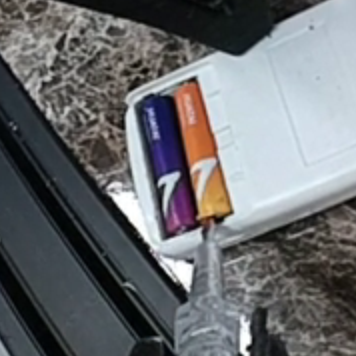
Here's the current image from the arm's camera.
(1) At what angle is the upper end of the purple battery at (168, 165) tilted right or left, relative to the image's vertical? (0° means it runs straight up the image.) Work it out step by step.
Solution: Ends: upper (154, 96); lower (183, 234)
Result: 12° left.
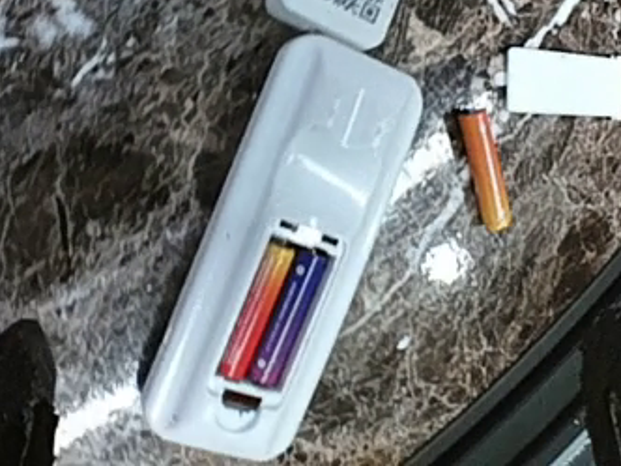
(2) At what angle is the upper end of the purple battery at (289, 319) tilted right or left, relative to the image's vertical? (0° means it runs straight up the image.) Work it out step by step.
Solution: Ends: upper (314, 251); lower (263, 386)
Result: 21° right.
